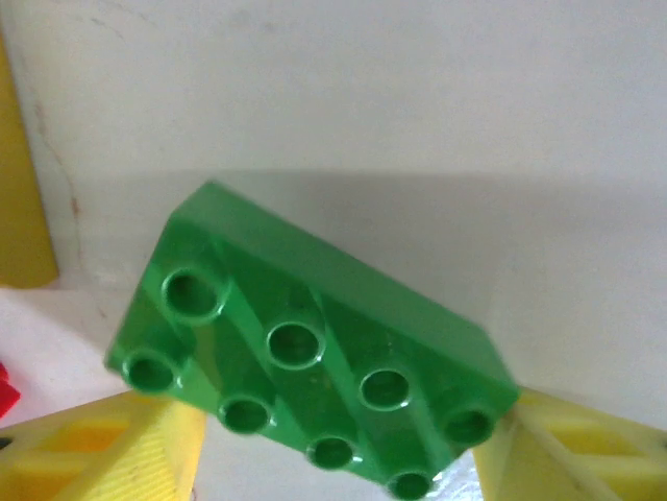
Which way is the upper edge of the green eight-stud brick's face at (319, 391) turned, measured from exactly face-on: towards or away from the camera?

Towards

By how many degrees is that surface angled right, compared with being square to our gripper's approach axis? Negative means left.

2

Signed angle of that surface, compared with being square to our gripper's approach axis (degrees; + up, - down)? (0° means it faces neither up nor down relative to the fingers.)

4

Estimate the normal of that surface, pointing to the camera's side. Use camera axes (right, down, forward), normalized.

(0.02, 0.39, -0.92)

